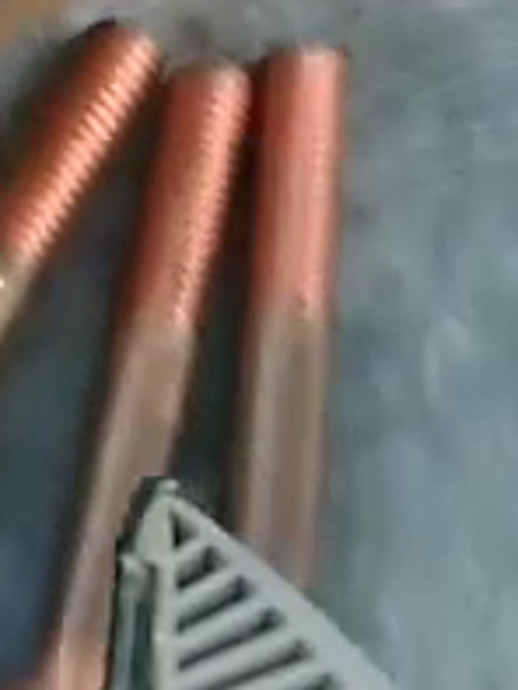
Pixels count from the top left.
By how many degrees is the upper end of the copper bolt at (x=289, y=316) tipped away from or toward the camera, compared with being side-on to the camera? Away from the camera by 5 deg.
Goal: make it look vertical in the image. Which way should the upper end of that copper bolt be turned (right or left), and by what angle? Turn it left by 3 deg.
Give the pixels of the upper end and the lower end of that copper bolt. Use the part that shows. (x=304, y=47) and (x=275, y=583)
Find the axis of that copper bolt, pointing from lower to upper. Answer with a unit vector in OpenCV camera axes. x=0.06, y=-1.00, z=0.07
